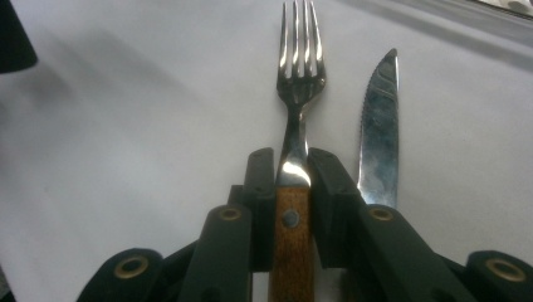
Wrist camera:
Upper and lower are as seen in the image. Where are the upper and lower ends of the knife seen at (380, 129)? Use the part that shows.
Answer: (385, 50) and (376, 204)
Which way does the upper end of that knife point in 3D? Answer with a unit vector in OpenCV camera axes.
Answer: (0.19, -0.92, 0.34)
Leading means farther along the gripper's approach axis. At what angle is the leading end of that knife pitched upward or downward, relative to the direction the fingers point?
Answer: up by 52 deg
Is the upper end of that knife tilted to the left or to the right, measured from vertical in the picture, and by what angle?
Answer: right by 3 deg
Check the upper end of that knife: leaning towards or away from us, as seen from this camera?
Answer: away
